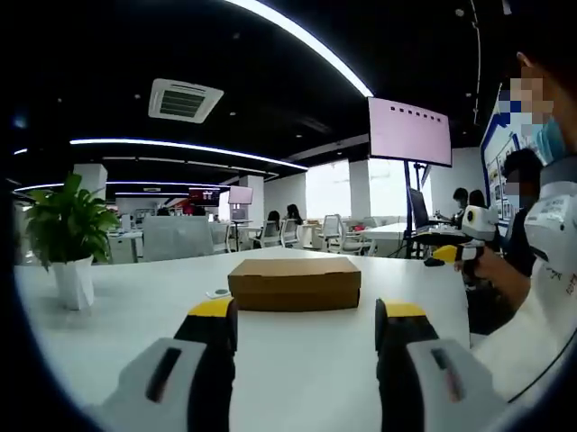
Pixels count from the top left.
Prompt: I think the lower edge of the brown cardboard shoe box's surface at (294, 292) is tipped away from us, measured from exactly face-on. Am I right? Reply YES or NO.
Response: YES

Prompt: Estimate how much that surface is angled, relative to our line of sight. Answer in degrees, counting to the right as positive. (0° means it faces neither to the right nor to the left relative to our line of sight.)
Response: -2

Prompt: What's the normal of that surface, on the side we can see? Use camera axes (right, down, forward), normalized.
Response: (-0.07, 0.07, -1.00)

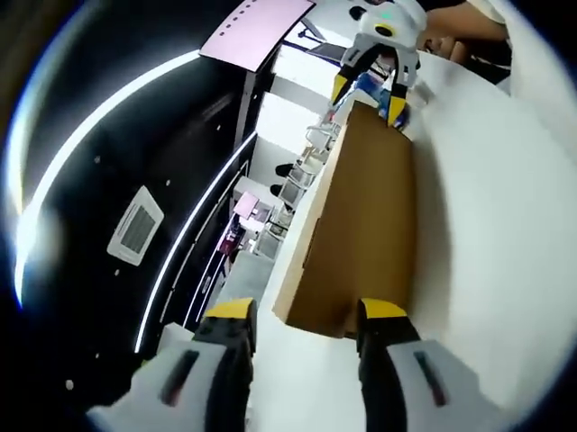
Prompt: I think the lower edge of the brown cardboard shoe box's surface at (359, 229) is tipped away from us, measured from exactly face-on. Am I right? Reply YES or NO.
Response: NO

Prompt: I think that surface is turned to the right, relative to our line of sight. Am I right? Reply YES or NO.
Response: YES

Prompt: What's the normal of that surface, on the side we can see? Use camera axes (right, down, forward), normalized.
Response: (0.32, -0.33, -0.89)

